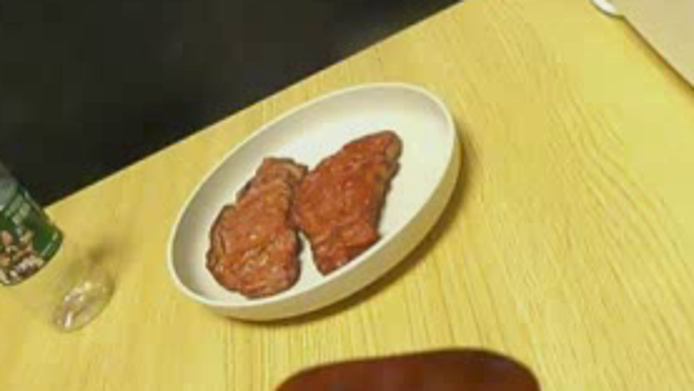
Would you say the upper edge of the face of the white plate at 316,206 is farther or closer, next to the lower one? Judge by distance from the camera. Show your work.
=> Normal (right, down, forward): (-0.46, -0.65, -0.60)
Result: Farther
